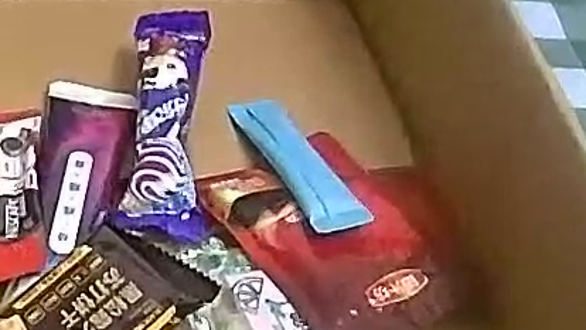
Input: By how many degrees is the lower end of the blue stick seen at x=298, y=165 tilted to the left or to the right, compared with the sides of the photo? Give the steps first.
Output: Ends: lower x=355, y=236; upper x=239, y=96
Result: Right by 40°
